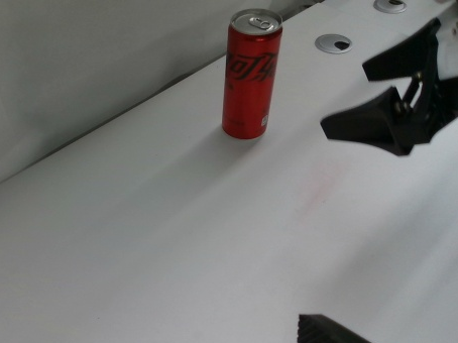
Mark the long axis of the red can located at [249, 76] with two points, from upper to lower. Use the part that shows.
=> [257, 9] and [242, 139]
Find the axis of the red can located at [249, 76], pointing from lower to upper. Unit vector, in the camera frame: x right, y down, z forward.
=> x=0.07, y=-0.77, z=-0.64
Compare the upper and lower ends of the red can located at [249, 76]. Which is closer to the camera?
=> Upper
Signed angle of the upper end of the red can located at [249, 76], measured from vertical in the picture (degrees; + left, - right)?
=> -7
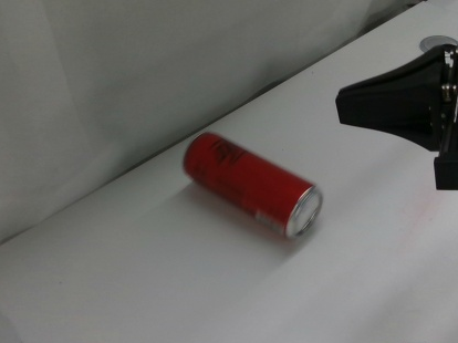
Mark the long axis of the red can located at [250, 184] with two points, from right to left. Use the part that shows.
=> [312, 221] and [189, 146]
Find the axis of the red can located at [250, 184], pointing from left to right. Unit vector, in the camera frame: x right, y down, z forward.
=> x=0.75, y=0.46, z=-0.48
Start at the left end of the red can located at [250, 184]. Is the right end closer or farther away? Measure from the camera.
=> Closer
